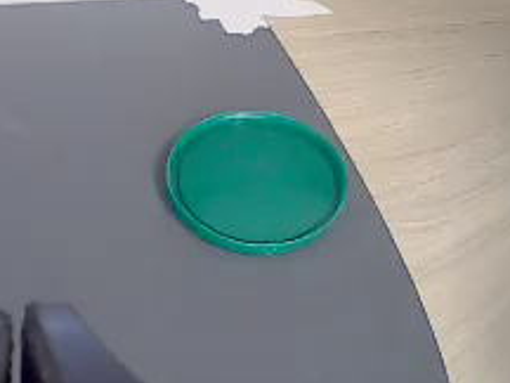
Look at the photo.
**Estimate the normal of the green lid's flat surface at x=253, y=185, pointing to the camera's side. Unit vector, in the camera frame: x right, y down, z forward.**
x=0.20, y=-0.66, z=-0.73

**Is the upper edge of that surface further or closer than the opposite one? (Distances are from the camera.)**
further

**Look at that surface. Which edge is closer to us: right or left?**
the left edge

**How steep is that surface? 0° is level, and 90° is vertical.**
1 degree

